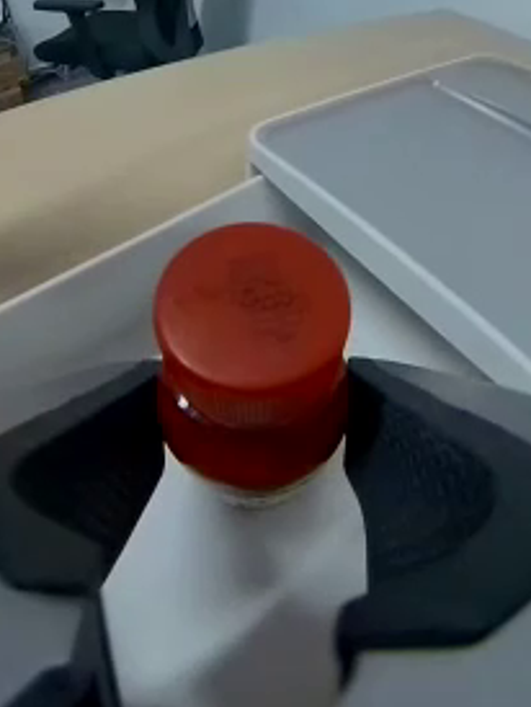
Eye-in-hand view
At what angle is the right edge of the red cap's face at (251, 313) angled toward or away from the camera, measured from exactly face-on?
Away from the camera by 2 degrees

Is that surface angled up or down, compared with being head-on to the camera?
Up

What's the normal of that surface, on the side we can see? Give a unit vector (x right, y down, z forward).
(0.06, -0.21, -0.98)

